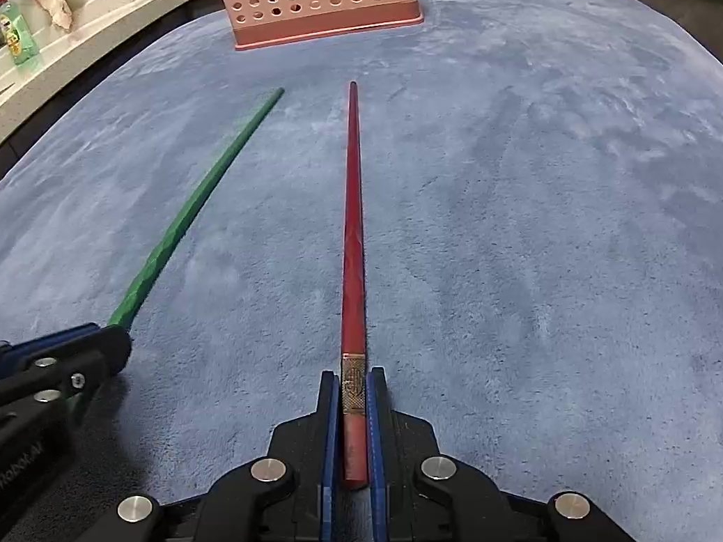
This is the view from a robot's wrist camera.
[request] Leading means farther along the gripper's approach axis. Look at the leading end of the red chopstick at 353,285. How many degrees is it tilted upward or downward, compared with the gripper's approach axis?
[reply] up by 33 degrees
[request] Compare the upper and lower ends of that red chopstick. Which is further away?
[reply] upper
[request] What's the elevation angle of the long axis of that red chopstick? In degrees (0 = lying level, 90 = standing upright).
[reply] 2 degrees
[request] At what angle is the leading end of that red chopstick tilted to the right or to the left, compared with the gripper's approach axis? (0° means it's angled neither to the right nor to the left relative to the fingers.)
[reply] 0 degrees
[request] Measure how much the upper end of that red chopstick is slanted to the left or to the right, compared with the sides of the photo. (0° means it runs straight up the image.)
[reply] 0 degrees
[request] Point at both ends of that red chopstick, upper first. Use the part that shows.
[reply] 353,81 and 353,489
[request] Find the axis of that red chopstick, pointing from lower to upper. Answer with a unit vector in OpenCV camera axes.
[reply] [-0.01, -0.73, 0.68]
